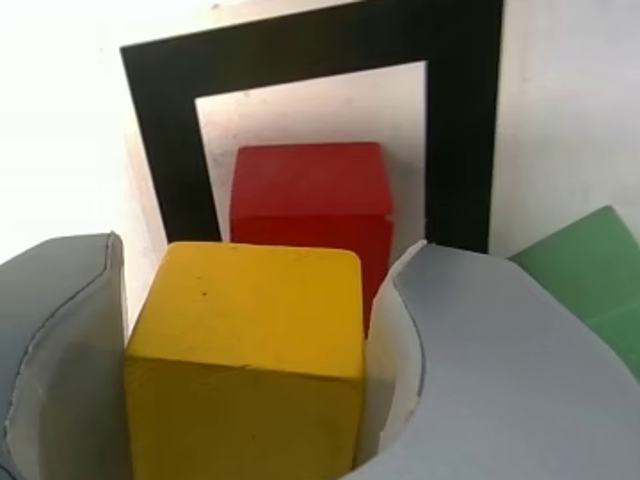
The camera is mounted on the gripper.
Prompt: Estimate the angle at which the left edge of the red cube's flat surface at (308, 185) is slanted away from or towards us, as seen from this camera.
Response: towards us by 1 degree

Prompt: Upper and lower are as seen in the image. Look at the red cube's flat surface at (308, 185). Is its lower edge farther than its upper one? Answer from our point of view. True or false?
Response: false

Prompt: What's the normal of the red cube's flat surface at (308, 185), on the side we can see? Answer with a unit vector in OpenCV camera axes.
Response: [0.02, -0.85, -0.52]

